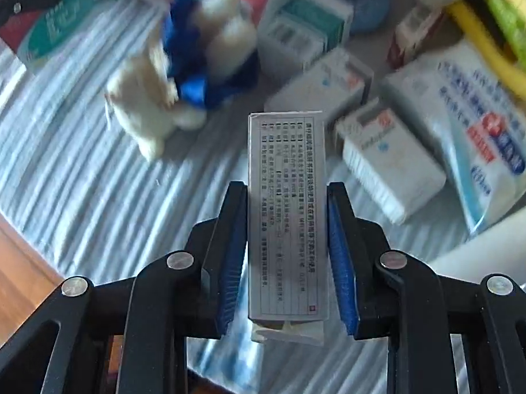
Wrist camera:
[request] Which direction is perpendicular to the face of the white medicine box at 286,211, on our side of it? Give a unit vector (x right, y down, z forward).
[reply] x=-0.18, y=-0.08, z=-0.98
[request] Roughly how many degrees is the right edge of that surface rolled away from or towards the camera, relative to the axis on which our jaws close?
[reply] towards the camera by 7°
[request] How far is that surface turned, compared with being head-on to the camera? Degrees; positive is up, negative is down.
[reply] 2
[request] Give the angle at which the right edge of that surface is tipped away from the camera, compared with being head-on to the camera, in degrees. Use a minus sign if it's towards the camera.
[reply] -7
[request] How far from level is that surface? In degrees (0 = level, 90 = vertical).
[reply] 12°
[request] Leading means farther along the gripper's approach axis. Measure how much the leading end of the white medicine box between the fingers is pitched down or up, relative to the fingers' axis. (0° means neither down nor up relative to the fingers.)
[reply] up by 55°
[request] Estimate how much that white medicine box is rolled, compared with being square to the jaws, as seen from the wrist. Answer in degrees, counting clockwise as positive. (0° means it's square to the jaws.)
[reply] -1
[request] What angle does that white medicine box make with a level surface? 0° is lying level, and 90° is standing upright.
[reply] 10°
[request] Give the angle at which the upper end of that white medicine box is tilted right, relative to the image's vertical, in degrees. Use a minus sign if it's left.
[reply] -1
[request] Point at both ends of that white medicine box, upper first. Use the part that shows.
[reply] 285,112 and 288,346
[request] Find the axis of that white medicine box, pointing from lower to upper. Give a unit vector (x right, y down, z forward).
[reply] x=0.00, y=-1.00, z=0.08
